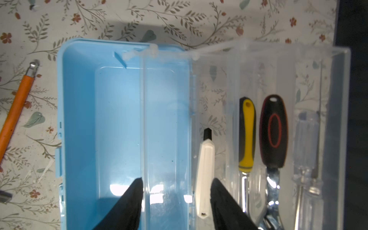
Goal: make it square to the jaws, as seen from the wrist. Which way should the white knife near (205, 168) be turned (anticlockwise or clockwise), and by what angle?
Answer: turn it anticlockwise by 6 degrees
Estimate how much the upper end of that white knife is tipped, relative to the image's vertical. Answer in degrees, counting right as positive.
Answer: 5
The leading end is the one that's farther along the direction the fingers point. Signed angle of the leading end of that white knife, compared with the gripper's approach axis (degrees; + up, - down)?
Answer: 63
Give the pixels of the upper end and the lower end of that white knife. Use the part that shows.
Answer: (209, 128) and (201, 218)
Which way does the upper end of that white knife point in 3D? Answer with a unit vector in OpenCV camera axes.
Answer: x=0.09, y=-1.00, z=-0.01
